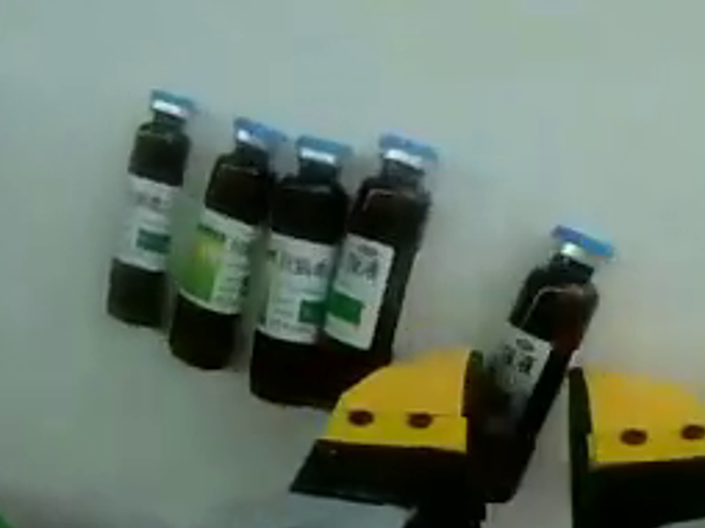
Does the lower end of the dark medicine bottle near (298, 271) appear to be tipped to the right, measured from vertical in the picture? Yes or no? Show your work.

Ends: lower (278, 403); upper (325, 140)
Result: no

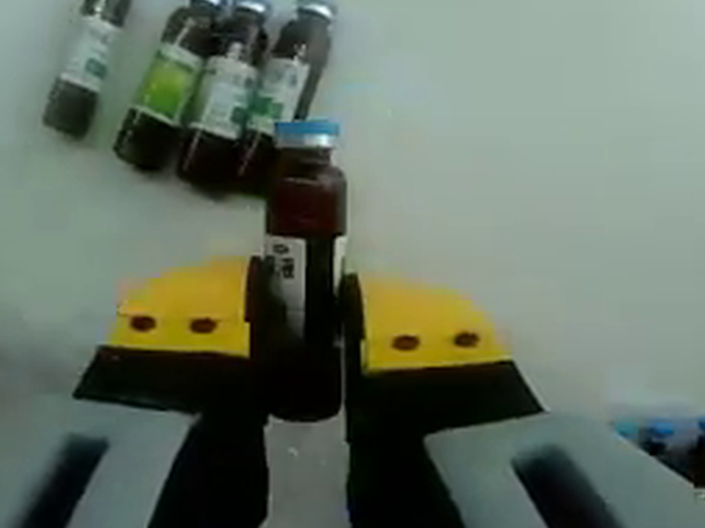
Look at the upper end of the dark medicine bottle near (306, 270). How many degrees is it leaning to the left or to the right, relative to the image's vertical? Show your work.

Ends: upper (309, 120); lower (304, 418)
Result: to the right by 1 degree

